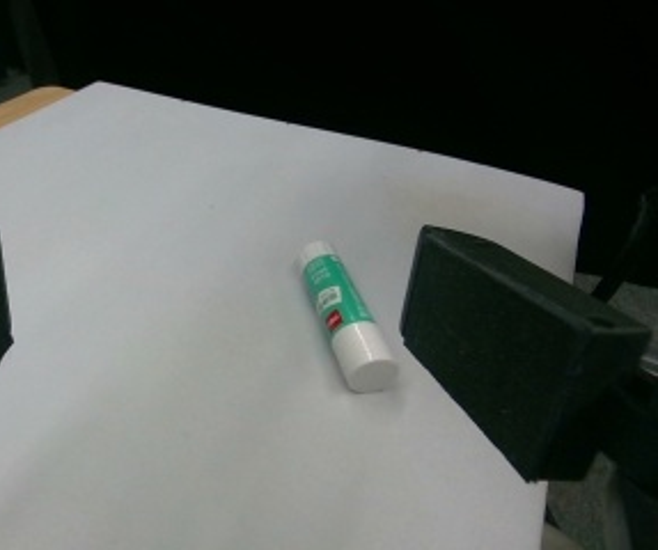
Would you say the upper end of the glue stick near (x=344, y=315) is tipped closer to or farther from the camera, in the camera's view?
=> farther
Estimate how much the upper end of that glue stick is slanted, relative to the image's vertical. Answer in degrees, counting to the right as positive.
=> -27
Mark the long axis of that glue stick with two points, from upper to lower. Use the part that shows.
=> (x=308, y=244) and (x=381, y=389)
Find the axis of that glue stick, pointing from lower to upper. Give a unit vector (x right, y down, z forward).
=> x=-0.32, y=-0.64, z=0.70
